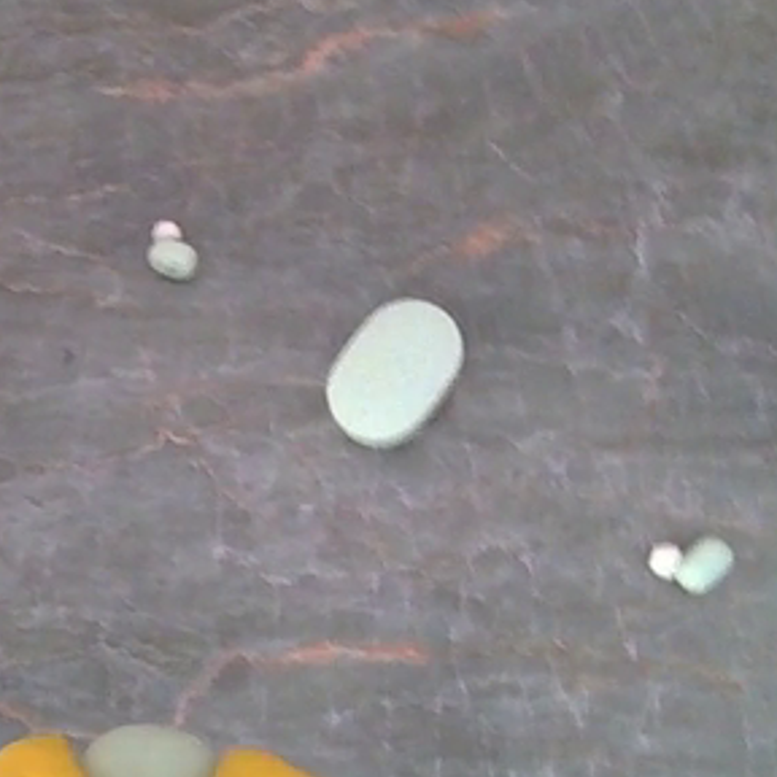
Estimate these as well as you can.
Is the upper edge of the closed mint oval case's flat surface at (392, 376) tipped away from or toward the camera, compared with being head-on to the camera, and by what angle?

away by 13 degrees

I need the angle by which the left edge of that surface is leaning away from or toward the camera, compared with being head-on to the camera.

away by 3 degrees

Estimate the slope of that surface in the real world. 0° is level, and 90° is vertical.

2 degrees

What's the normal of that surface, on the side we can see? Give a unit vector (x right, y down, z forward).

x=-0.06, y=-0.21, z=-0.98

